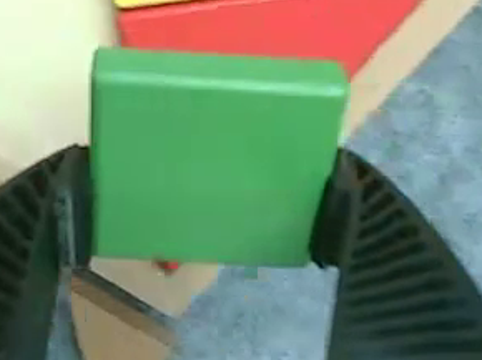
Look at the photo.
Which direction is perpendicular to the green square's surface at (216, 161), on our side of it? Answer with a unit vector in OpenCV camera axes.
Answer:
x=0.07, y=0.60, z=-0.80
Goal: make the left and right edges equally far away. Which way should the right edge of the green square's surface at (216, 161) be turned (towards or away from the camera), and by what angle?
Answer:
turn it towards the camera by 3 degrees
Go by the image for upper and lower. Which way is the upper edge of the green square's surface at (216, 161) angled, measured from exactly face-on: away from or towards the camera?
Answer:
towards the camera
